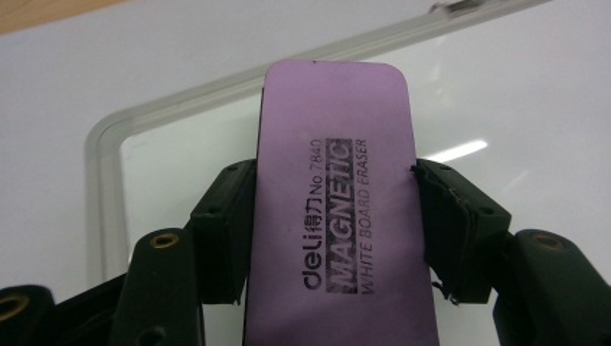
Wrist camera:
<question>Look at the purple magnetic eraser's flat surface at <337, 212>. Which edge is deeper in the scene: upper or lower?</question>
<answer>upper</answer>
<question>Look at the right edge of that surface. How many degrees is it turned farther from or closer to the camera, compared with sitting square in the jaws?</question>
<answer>1 degree farther</answer>
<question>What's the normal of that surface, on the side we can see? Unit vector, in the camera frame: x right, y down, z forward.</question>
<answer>(0.02, -0.38, -0.93)</answer>
